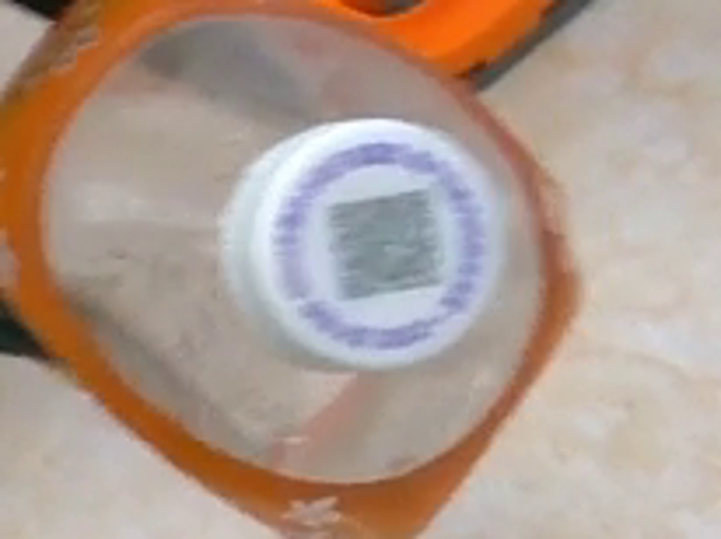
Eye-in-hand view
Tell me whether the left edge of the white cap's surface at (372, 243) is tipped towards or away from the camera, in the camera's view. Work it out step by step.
Normal (right, down, forward): x=0.22, y=0.03, z=-0.98
Result: towards
